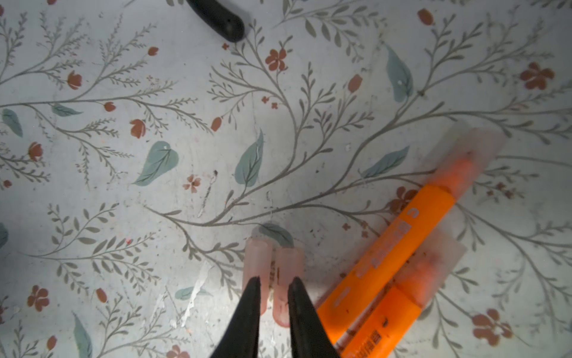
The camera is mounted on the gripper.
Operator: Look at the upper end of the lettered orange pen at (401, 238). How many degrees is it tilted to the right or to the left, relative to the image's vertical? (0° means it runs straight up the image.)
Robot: to the right by 40°
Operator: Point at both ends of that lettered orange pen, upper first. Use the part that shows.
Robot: (491, 129) and (323, 330)
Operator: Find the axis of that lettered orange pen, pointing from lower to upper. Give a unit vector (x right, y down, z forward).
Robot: (0.63, -0.77, -0.06)
